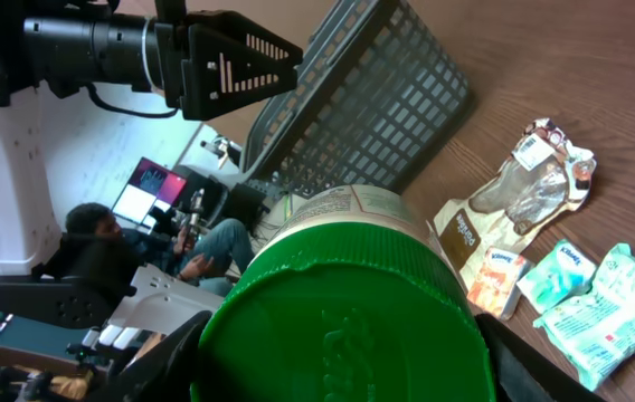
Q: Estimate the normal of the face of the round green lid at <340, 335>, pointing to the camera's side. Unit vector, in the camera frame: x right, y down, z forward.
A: (-0.14, 0.18, -0.97)
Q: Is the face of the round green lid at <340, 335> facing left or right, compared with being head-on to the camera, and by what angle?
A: left by 5 deg
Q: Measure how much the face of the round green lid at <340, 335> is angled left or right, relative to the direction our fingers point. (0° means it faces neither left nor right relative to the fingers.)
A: left by 2 deg
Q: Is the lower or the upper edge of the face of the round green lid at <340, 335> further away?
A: the lower edge
